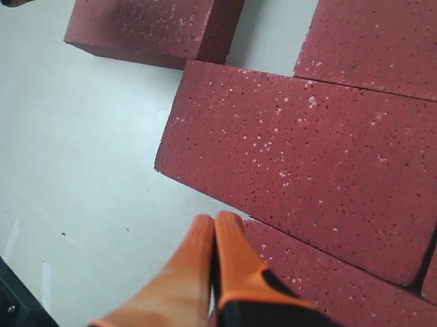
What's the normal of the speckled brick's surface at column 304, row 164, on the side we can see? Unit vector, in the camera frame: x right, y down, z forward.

[-0.52, -0.12, -0.84]

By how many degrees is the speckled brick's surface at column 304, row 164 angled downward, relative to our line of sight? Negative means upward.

-7

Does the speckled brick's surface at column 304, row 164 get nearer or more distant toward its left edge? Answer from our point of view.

more distant

